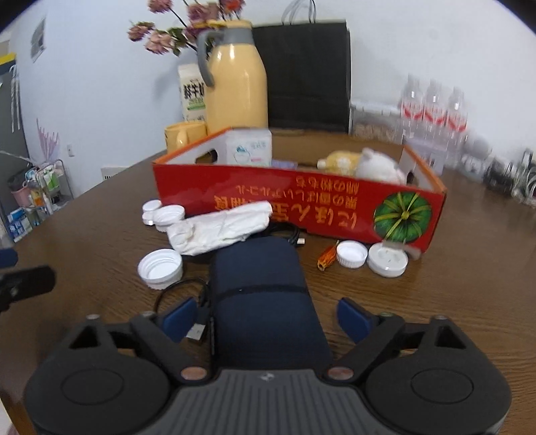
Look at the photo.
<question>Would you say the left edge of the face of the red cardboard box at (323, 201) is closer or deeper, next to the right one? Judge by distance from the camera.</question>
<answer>Deeper.</answer>
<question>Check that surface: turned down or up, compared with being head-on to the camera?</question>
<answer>Down.</answer>
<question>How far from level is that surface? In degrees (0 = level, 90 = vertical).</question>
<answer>89°.</answer>
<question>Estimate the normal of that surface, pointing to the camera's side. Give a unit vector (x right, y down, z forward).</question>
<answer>(-0.31, 0.51, -0.80)</answer>
